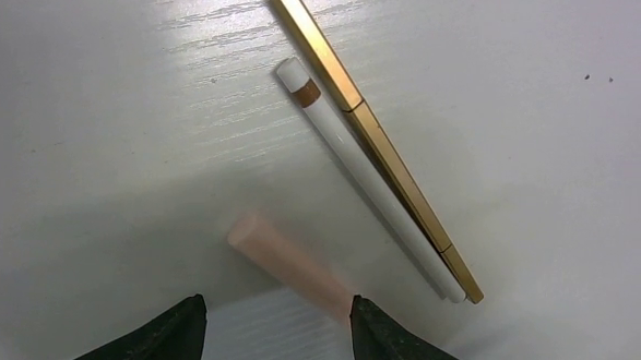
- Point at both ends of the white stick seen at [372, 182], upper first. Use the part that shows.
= [284, 61] and [458, 303]
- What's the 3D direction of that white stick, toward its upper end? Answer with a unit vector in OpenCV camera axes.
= [-0.57, -0.70, -0.44]
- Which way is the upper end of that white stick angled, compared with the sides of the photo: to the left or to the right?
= left
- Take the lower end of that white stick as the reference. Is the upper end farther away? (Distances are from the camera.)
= nope
